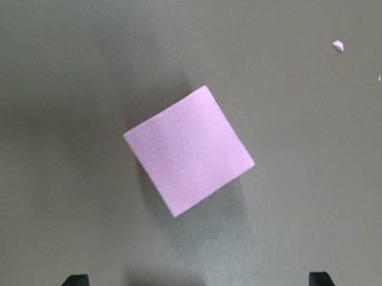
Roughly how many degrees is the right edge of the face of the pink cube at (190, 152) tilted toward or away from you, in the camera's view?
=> Away by 3 deg
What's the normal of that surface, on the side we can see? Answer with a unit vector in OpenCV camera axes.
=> [0.06, -0.04, -1.00]
